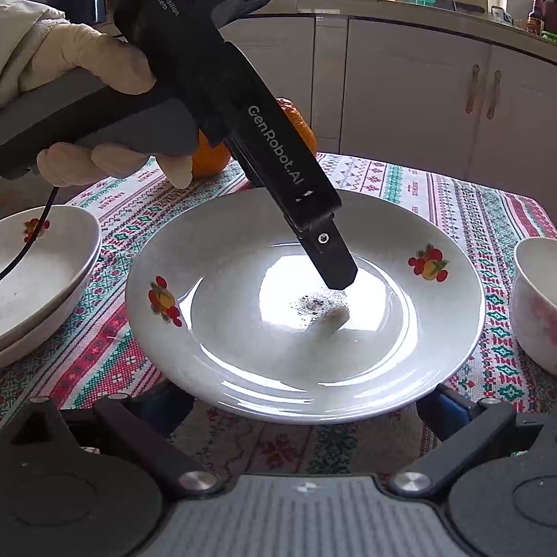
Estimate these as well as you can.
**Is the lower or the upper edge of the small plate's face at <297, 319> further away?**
the upper edge

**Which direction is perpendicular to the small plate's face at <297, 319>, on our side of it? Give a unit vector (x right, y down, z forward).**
(-0.01, -0.71, -0.70)

